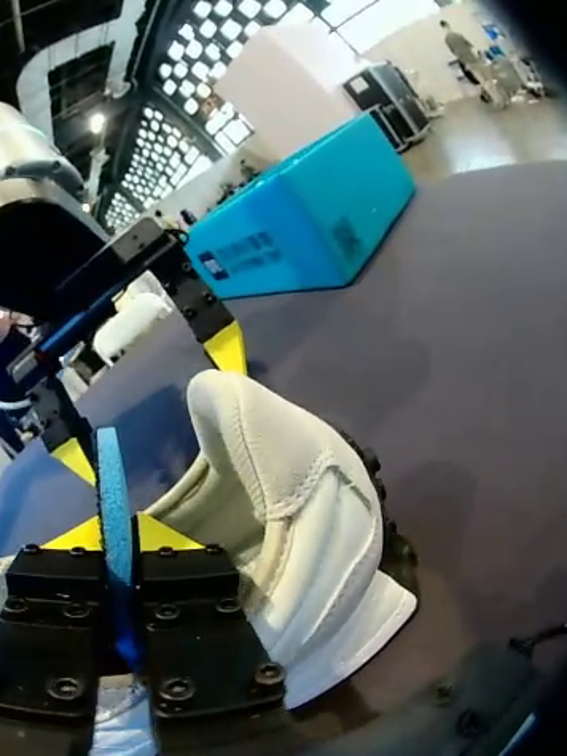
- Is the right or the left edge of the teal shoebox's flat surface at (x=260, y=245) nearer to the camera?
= The right edge.
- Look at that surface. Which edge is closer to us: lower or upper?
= The upper edge.
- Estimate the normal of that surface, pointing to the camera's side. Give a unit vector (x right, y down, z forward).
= (-0.63, 0.68, -0.38)
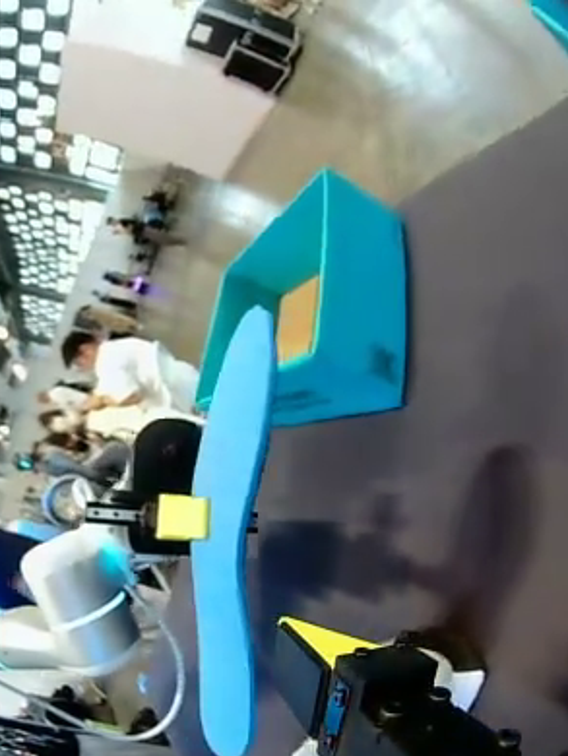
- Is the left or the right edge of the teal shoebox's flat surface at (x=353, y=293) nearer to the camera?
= The left edge.
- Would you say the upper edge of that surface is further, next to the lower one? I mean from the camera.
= Yes.
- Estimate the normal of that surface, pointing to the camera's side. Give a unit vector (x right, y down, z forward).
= (0.54, -0.20, -0.82)
